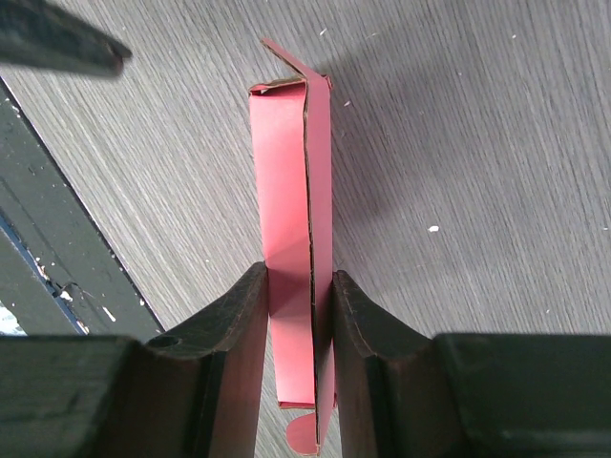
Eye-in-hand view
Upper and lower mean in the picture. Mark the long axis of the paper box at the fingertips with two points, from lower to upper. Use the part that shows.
x=306, y=454 and x=289, y=39
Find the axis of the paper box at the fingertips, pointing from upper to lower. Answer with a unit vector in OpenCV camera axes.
x=0.03, y=0.94, z=0.33
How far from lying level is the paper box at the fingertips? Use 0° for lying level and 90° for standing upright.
2°
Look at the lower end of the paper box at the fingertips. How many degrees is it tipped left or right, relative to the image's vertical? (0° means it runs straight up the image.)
2° right
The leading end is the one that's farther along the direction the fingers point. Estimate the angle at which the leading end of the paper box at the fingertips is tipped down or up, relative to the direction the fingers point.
59° up
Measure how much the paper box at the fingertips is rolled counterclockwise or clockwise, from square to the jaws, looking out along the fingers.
3° counterclockwise
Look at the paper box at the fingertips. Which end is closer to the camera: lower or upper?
the upper end
